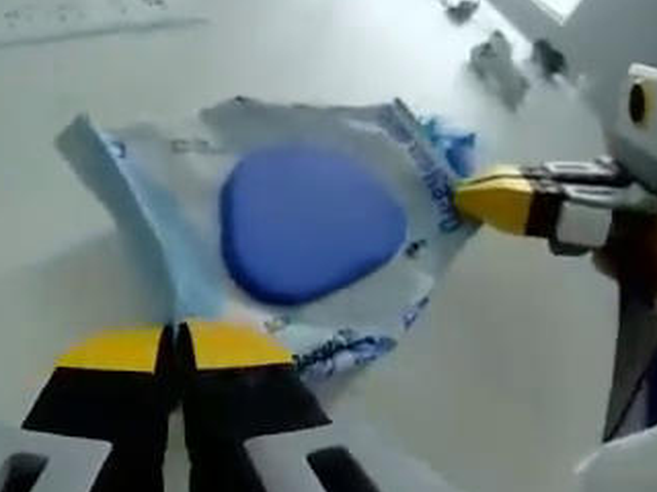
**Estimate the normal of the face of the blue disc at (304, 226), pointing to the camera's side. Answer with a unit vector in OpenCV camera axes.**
[0.60, -0.41, -0.69]

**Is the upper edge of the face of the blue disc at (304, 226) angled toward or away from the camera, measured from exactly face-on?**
away

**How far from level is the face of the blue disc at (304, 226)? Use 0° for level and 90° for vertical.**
5°

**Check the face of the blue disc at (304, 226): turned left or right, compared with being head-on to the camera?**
right

